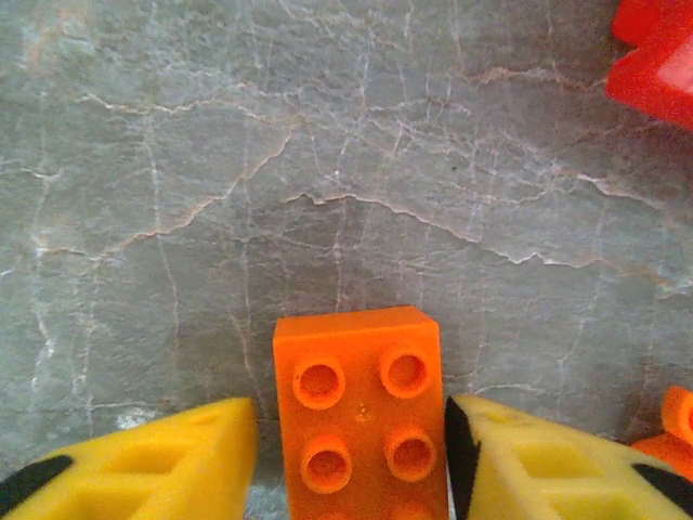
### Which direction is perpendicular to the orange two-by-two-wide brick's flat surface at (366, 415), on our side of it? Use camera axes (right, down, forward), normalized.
(0.10, 0.05, -0.99)

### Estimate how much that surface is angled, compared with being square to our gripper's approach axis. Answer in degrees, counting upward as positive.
23

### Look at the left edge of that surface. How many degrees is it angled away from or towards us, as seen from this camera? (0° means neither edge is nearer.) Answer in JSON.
{"direction": "towards", "degrees": 9}

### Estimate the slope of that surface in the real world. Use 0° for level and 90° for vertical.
2 degrees

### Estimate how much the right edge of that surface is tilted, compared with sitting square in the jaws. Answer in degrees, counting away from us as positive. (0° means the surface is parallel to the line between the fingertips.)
6

